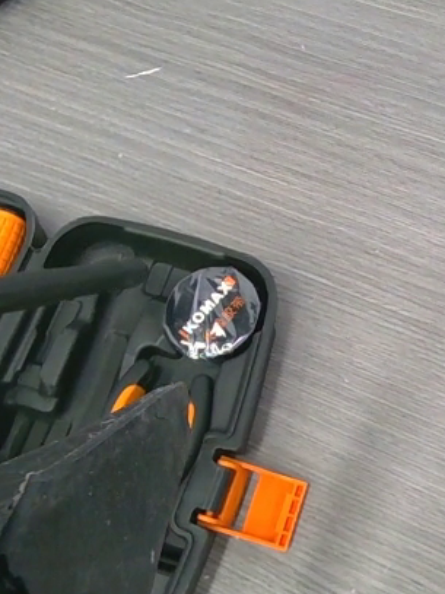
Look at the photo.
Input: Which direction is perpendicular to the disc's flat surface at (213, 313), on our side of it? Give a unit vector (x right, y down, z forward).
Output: (-0.27, -0.40, -0.88)
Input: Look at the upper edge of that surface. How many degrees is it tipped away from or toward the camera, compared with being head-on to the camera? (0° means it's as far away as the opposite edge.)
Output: 23° away
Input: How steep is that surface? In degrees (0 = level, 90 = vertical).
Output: 1°
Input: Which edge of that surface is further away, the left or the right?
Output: left
